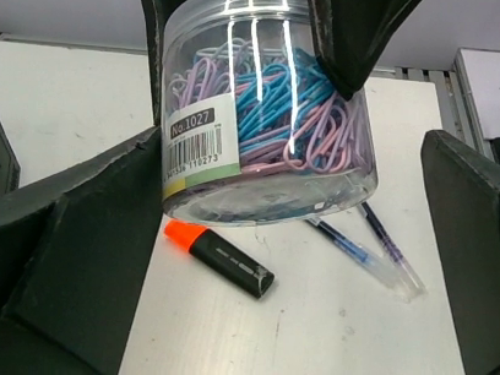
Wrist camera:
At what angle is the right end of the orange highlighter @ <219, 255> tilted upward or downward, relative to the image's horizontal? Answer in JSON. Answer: {"direction": "down", "degrees": 34}
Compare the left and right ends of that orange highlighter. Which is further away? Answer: the left end
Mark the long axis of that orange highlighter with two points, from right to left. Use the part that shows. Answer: <269, 288> and <169, 222>
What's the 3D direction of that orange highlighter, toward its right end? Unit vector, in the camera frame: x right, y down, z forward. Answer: (0.80, 0.46, -0.39)
